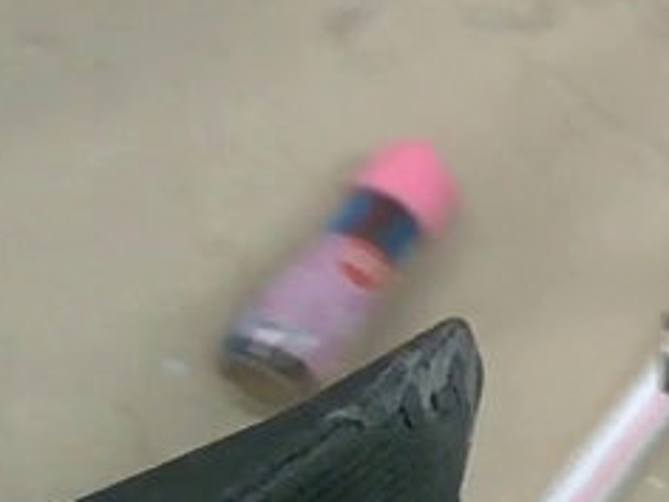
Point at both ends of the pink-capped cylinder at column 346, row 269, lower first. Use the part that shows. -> column 257, row 398 and column 429, row 147
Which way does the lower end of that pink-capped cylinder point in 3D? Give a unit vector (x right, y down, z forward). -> (-0.47, 0.72, -0.51)
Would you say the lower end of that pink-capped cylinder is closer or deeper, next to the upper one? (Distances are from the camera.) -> Closer.
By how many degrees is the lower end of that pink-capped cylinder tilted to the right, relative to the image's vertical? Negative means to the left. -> -34
